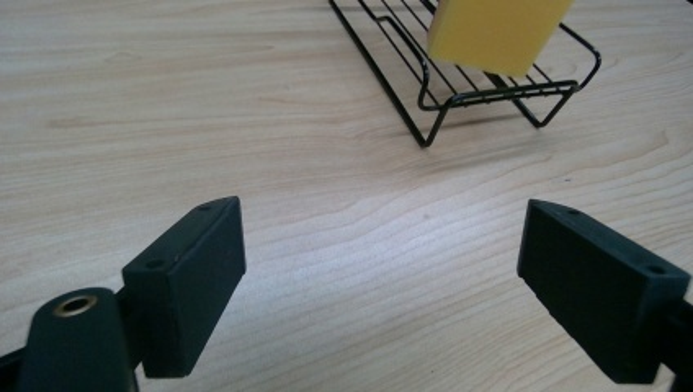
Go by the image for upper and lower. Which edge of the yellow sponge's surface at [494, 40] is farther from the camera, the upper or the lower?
lower
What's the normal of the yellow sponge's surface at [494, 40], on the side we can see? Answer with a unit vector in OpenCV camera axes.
(-0.09, 0.78, -0.62)
